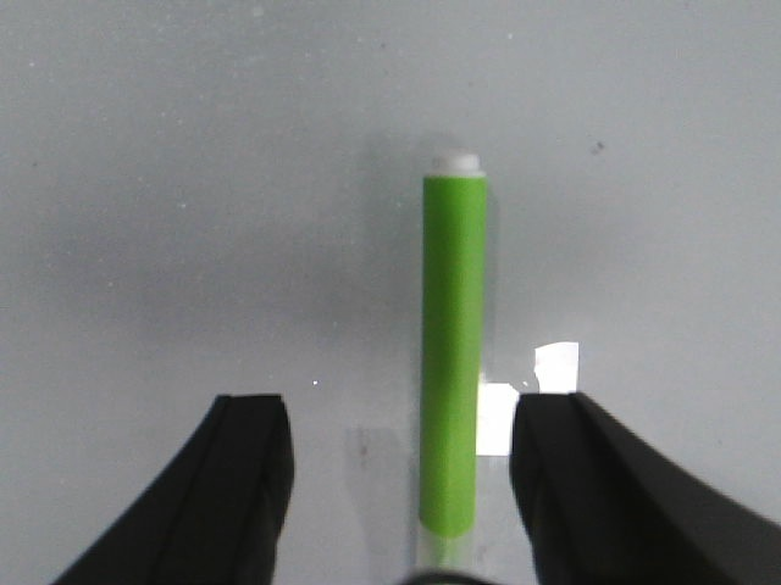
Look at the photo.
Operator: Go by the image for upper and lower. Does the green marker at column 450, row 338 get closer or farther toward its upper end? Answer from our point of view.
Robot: closer
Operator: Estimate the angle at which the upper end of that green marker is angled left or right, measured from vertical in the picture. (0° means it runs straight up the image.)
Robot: 2° right
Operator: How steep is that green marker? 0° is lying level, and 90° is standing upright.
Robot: 1°
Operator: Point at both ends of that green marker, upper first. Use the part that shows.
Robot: column 456, row 152 and column 444, row 538
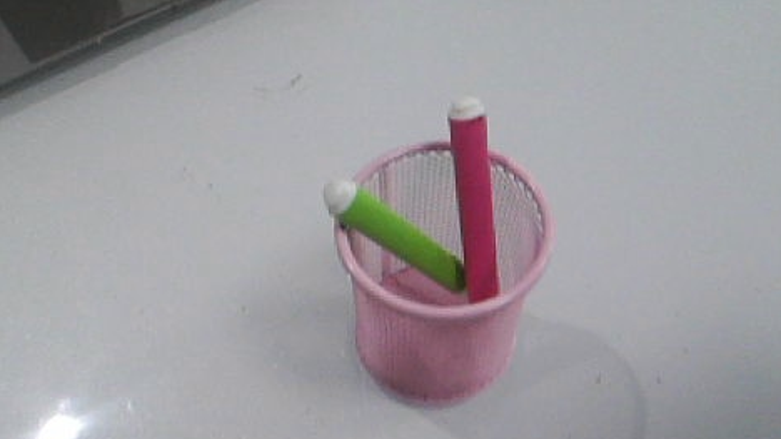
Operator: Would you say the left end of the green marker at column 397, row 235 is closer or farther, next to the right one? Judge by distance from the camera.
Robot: closer
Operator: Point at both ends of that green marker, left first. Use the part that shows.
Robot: column 325, row 186 and column 467, row 284
